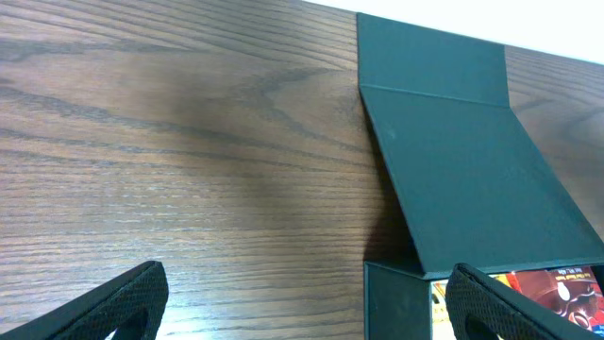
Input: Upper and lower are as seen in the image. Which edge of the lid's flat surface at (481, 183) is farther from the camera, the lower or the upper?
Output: the upper edge
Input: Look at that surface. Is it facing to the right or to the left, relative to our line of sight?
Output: to the right
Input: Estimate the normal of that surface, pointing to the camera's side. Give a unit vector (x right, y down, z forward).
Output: x=0.28, y=-0.58, z=-0.76
